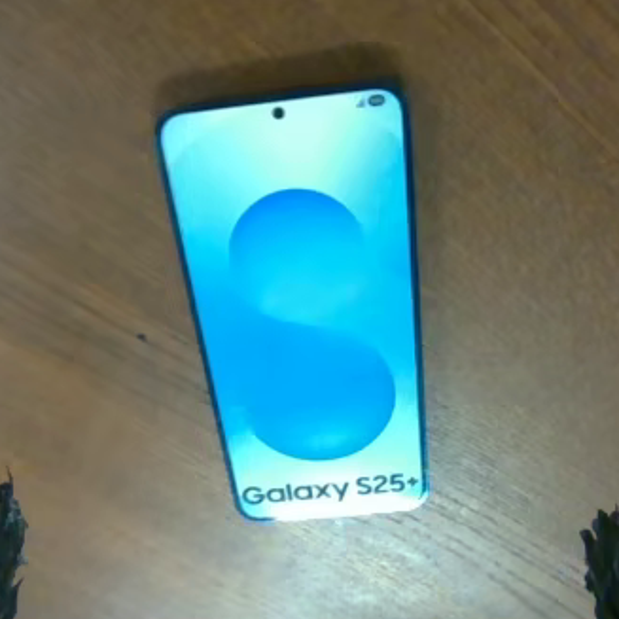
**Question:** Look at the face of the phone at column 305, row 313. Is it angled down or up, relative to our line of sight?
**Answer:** Down.

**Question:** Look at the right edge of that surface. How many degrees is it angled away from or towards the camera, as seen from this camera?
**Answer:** 1 deg towards the camera.

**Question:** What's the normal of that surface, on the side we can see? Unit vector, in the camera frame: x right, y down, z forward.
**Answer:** (-0.01, 0.40, -0.92)

